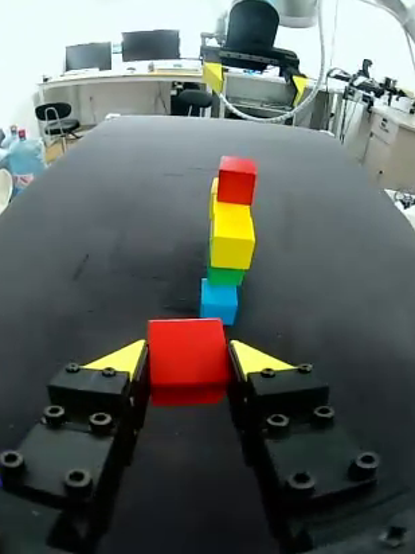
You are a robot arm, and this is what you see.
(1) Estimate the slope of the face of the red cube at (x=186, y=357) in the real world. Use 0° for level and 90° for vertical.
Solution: 7 degrees.
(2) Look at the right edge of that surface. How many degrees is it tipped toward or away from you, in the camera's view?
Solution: 2 degrees away from me.
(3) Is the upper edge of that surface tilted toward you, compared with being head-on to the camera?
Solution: No.
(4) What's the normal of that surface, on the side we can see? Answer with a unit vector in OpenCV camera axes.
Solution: x=0.09, y=-0.60, z=-0.80
